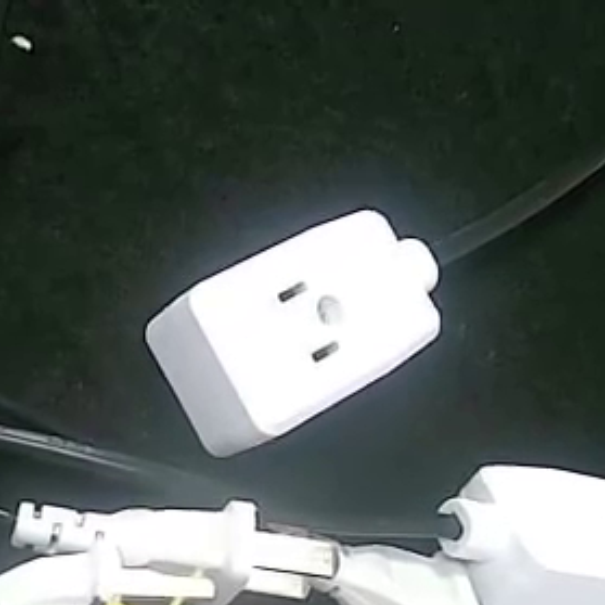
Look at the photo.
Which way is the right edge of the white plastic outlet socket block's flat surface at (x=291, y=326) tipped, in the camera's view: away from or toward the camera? away from the camera
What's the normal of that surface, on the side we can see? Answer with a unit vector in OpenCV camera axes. x=0.55, y=-0.35, z=-0.76
